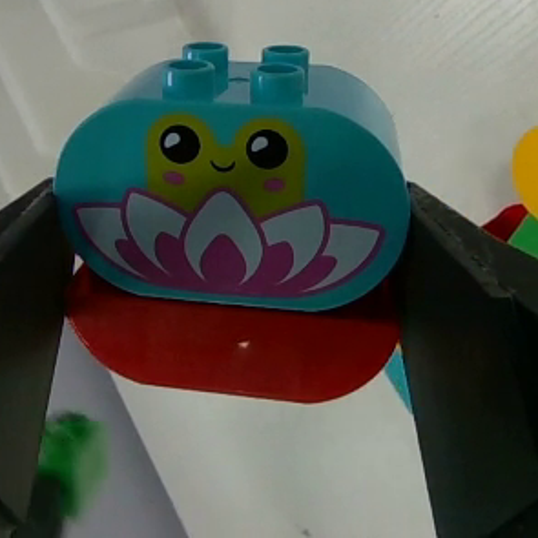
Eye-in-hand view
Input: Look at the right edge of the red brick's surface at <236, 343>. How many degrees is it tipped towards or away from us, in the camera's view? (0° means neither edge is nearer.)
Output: towards by 10°
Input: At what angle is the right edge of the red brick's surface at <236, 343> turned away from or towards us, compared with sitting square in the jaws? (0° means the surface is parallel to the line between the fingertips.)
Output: towards by 8°
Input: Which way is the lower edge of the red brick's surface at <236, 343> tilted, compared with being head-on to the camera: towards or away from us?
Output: away
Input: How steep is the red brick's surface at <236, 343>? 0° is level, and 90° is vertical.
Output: 47°
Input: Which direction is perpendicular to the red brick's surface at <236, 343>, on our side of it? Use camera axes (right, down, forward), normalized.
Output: (-0.10, 0.38, -0.92)
